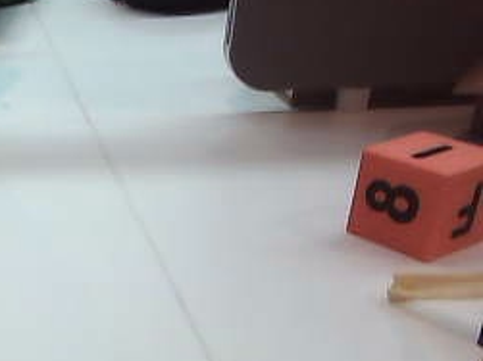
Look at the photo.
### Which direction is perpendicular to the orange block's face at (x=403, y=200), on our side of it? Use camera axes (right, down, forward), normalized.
(-0.65, 0.17, -0.74)

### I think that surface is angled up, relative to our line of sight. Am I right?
No

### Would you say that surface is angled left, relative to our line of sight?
Yes

